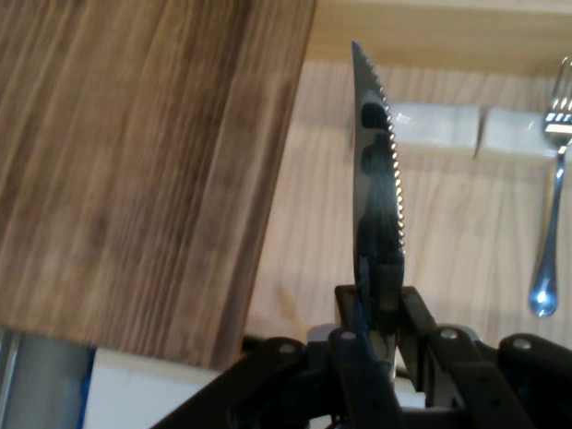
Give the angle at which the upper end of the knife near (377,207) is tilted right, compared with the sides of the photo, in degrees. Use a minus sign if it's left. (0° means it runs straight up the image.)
-3

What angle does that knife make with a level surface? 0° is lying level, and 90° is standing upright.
28°

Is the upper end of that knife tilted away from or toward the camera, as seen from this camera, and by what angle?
9° toward the camera

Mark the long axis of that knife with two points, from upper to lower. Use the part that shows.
(369,40) and (386,374)

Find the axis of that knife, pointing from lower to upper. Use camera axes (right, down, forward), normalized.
x=-0.08, y=-0.99, z=-0.14

